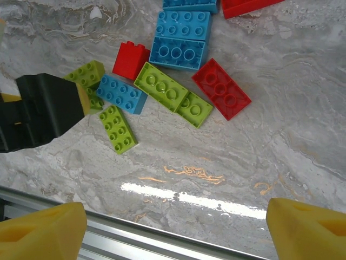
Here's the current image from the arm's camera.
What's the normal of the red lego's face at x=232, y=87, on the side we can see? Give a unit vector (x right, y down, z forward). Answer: x=-0.41, y=0.10, z=-0.91
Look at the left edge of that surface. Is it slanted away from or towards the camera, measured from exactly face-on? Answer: Away.
